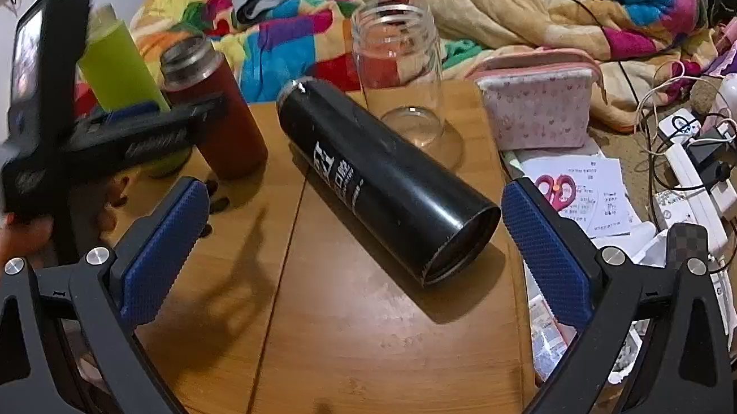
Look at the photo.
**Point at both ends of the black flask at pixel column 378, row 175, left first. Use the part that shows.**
column 288, row 84 and column 471, row 262

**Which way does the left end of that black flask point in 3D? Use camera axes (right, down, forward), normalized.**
(-0.56, -0.63, 0.54)

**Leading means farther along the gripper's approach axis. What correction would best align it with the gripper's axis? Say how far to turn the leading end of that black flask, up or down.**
turn it 13 degrees down

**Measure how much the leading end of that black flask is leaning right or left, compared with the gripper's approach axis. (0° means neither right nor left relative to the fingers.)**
32 degrees left

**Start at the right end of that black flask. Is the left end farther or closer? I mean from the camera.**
farther

